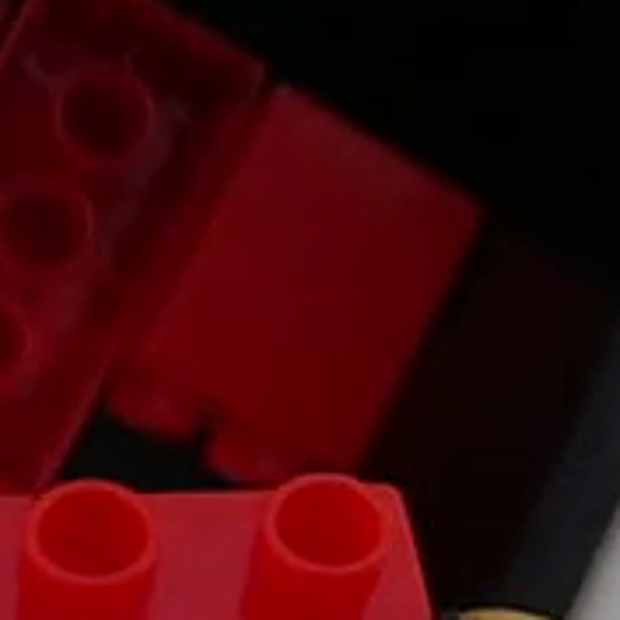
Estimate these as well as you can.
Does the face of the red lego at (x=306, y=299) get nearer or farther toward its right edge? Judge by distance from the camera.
Farther
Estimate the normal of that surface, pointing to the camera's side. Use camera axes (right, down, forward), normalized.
x=0.32, y=-0.01, z=-0.95
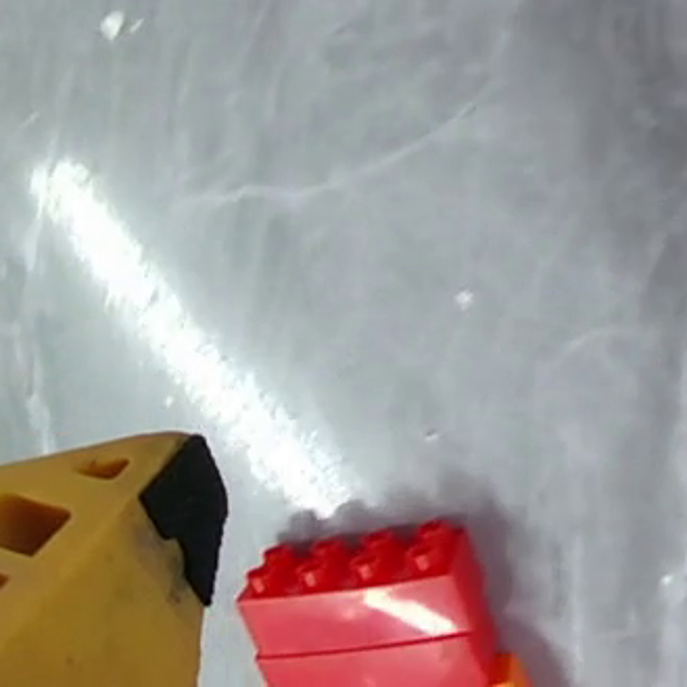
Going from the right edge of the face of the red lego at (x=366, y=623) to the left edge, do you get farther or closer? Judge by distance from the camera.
Farther
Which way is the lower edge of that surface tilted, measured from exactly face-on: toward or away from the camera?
Away
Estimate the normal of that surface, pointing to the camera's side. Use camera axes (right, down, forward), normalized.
x=-0.23, y=0.18, z=-0.96
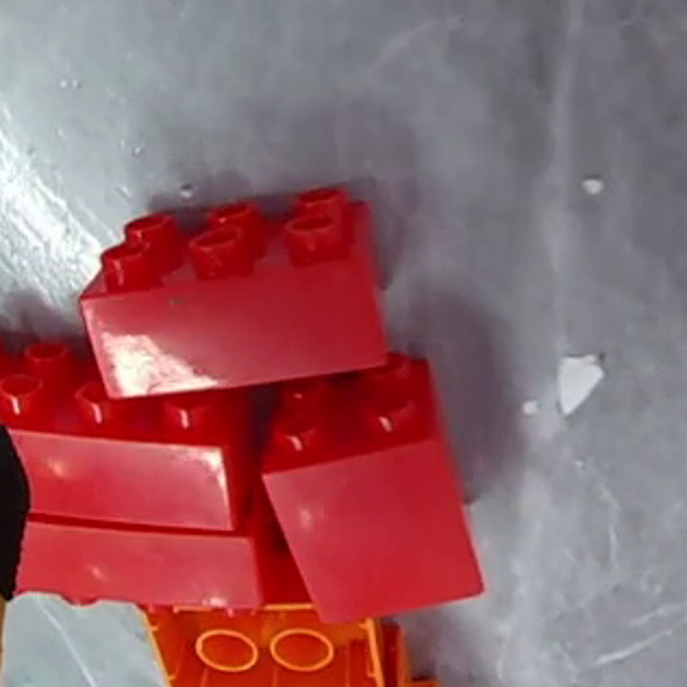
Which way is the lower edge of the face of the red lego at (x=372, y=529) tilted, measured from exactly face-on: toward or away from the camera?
Away
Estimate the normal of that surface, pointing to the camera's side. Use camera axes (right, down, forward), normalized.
x=-0.01, y=0.40, z=-0.92
